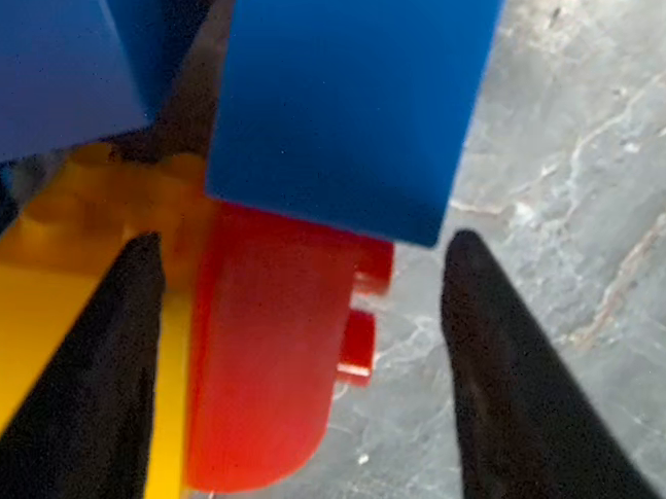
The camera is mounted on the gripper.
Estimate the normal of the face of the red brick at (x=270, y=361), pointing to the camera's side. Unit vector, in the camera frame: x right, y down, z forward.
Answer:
[-0.04, 0.60, -0.80]
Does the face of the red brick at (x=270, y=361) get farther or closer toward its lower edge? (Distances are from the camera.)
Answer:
farther
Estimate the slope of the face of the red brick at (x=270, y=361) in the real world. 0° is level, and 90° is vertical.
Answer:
5°
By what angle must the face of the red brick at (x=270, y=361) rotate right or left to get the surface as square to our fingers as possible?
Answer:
turn it 5° right
